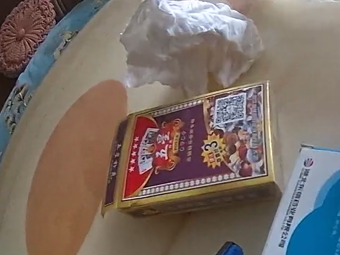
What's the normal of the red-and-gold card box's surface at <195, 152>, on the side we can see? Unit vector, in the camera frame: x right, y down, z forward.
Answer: x=-0.51, y=-0.54, z=-0.67
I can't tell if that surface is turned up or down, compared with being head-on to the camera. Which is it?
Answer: up
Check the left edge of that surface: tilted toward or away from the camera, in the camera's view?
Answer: away
